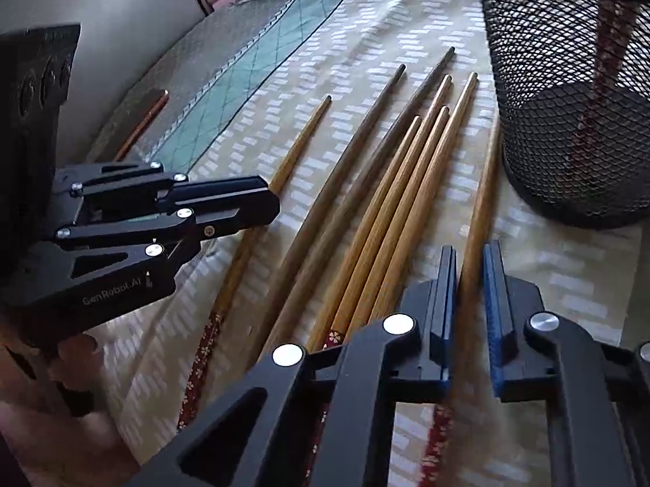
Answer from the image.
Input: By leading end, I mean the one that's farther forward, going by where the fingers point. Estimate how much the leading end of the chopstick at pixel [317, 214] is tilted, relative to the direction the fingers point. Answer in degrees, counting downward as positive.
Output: -40
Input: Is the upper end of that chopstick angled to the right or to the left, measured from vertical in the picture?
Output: Right
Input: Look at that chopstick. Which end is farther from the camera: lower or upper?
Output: Upper
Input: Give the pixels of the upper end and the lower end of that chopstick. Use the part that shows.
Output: [405, 66] and [247, 368]
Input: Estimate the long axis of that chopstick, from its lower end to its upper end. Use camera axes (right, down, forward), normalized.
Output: [0.44, -0.87, 0.22]
